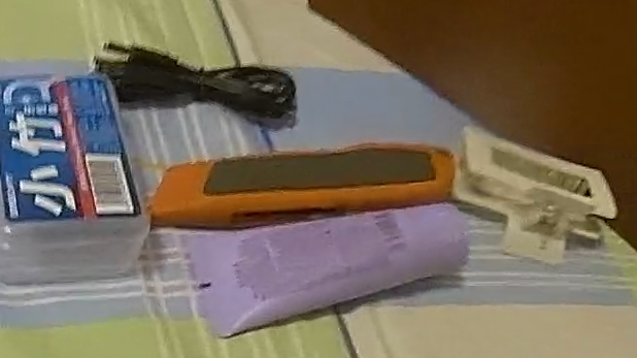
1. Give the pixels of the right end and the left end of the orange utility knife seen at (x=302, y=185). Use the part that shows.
(x=455, y=172) and (x=149, y=202)
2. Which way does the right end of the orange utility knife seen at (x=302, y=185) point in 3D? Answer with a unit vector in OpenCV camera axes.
(0.91, -0.09, 0.39)
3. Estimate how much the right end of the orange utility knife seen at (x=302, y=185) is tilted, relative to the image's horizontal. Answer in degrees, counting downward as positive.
-6
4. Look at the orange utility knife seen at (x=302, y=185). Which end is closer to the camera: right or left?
left
